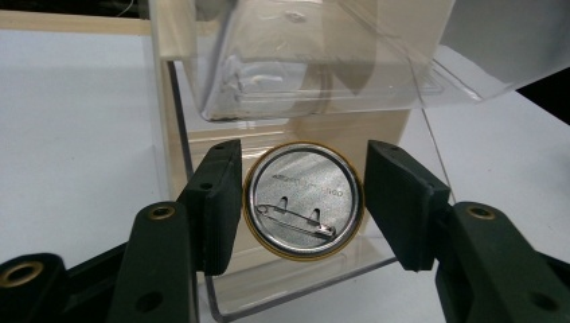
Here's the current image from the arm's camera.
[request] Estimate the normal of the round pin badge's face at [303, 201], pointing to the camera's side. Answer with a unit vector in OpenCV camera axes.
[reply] x=0.08, y=-0.28, z=-0.96
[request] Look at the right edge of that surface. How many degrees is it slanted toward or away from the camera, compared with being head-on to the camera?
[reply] away by 8 deg
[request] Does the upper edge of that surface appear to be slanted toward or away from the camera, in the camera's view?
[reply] away
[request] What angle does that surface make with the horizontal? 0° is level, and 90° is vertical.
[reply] 29 deg
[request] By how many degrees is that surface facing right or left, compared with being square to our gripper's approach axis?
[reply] right by 5 deg
